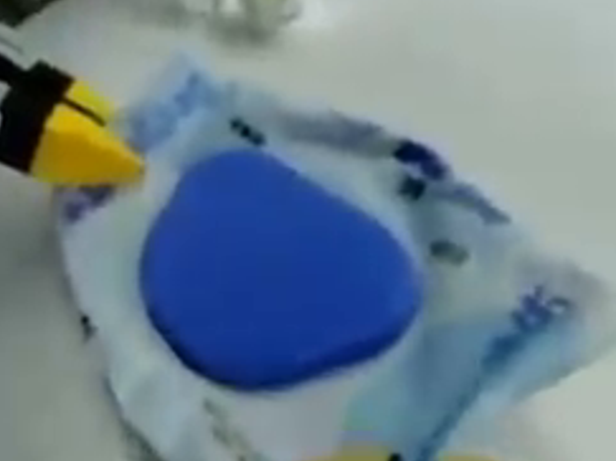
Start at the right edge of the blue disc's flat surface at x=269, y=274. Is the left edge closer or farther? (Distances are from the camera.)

Farther.

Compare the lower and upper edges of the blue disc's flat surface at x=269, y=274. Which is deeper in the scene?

Upper.

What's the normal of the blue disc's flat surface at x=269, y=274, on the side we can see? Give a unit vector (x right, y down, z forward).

x=-0.31, y=-0.61, z=-0.73

